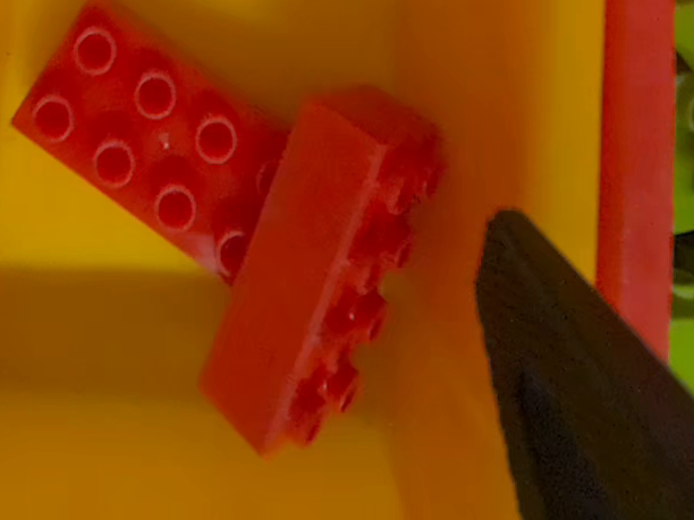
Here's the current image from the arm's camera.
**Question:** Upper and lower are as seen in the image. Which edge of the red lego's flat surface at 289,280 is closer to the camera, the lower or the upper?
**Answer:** Upper

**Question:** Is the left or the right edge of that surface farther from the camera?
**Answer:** Left

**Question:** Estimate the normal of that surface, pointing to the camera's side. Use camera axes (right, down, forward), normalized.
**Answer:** (-0.48, 0.16, -0.86)

